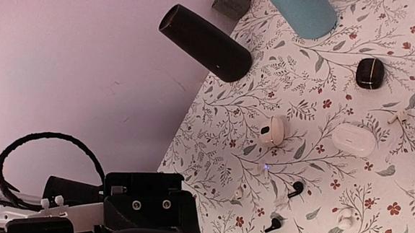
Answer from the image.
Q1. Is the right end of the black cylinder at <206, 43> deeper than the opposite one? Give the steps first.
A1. Ends: right <246, 74>; left <165, 15>
Axis, left to right (right, down, forward): (0.74, 0.44, 0.51)
Result: Yes

